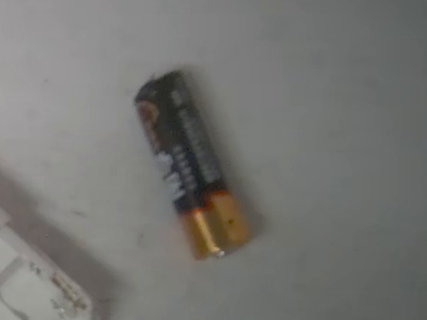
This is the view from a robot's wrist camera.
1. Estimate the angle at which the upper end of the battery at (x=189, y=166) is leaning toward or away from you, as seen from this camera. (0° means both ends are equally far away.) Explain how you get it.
Ends: upper (x=154, y=77); lower (x=224, y=254)
Axis, lower to upper (right, down, forward): [-0.40, -0.89, 0.21]
Result: 13 deg away from me
